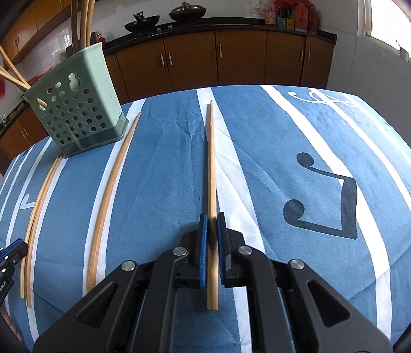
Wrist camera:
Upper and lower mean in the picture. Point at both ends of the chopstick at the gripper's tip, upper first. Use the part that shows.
(x=211, y=100) and (x=212, y=309)

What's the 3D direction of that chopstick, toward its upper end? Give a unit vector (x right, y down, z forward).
x=0.02, y=-0.78, z=0.63

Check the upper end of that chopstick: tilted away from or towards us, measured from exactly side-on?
away

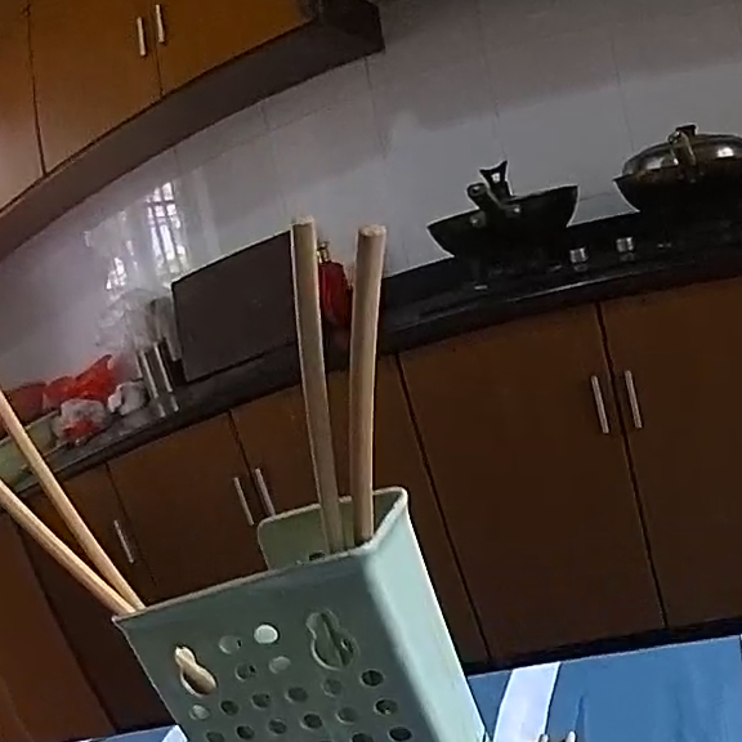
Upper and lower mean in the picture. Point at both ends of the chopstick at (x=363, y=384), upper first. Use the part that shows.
(x=373, y=226) and (x=363, y=543)

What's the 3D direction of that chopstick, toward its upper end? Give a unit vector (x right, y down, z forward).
x=0.01, y=-0.89, z=-0.46

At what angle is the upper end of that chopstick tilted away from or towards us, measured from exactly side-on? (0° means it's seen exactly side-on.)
towards by 30°

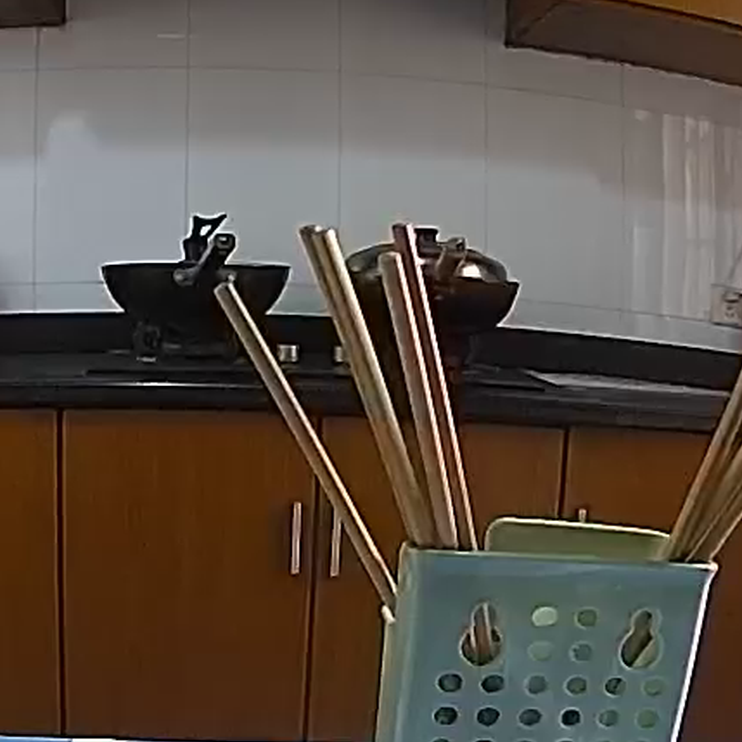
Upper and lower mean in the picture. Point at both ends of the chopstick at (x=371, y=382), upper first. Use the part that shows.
(x=313, y=222) and (x=424, y=545)

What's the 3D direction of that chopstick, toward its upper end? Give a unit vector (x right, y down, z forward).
x=-0.31, y=-0.92, z=-0.26

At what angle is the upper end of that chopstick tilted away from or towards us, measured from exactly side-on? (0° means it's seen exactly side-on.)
towards by 16°

